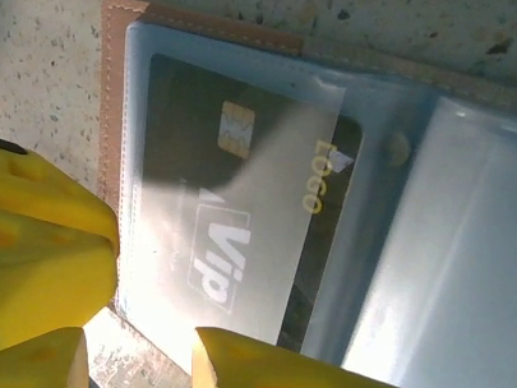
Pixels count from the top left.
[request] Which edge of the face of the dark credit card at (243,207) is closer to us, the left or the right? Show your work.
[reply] Normal (right, down, forward): [-0.58, 0.29, -0.76]
Result: The right edge.
